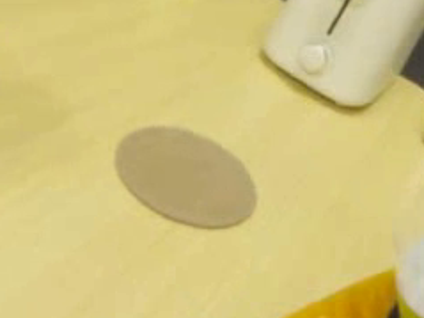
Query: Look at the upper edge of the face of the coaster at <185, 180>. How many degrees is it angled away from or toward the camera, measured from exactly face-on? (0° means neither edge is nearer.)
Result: away from the camera by 49°
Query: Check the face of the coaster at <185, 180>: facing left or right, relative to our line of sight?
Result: right
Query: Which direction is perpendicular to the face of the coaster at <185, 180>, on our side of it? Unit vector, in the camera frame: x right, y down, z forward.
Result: (0.32, -0.75, -0.58)
